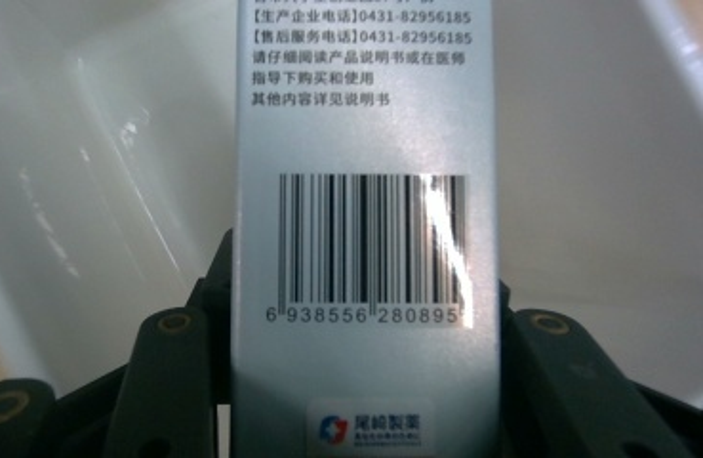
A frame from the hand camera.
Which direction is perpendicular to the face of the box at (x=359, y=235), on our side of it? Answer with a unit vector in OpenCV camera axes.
x=0.13, y=-0.05, z=-0.99

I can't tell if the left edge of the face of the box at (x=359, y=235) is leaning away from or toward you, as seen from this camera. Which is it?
Toward

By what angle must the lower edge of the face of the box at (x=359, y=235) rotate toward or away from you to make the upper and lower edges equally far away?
Turn it away from me by 2°

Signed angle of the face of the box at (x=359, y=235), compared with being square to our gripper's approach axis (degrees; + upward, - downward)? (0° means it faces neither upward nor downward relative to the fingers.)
20

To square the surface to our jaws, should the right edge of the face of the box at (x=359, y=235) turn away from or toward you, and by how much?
Turn it away from me by 1°

